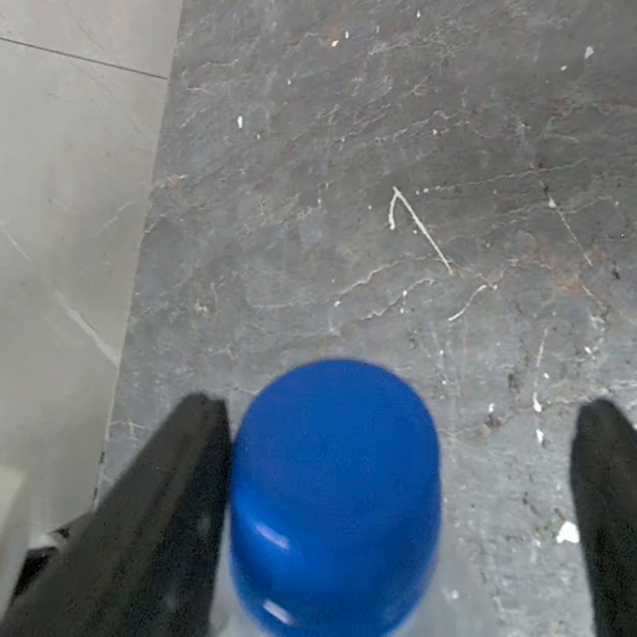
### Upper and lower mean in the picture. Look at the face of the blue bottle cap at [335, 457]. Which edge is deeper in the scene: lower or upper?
The upper edge.

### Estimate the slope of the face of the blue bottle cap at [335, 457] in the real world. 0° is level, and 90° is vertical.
57 degrees.

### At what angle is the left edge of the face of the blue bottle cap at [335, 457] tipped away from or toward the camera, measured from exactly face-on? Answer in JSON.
{"direction": "none", "degrees": 0}

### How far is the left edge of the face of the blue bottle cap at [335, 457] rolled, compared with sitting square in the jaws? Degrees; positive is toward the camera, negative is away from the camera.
3

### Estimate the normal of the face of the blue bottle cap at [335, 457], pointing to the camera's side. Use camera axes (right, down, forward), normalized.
(-0.02, -0.56, -0.83)

